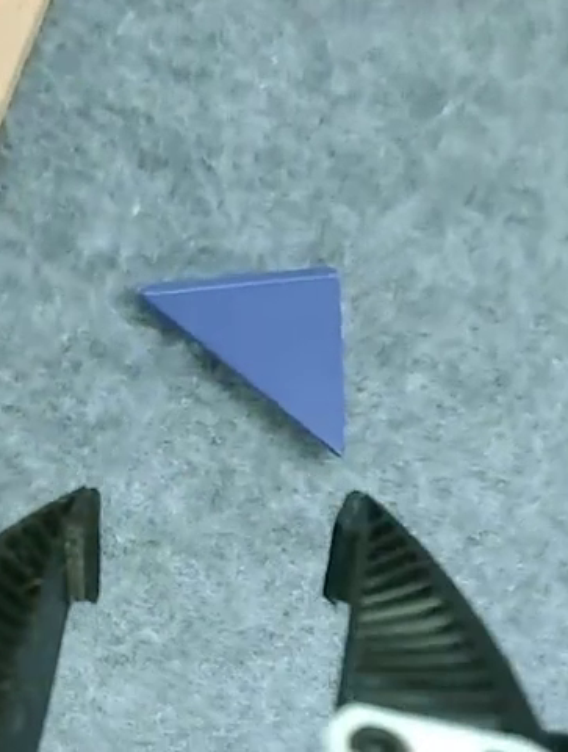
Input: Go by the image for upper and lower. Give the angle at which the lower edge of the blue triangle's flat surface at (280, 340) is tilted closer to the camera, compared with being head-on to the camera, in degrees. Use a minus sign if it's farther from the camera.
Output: -11
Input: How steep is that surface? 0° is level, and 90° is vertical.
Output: 1 deg
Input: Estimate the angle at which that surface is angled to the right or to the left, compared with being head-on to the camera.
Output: 14 deg right
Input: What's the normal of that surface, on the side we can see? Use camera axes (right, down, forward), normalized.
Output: (0.25, 0.23, -0.94)
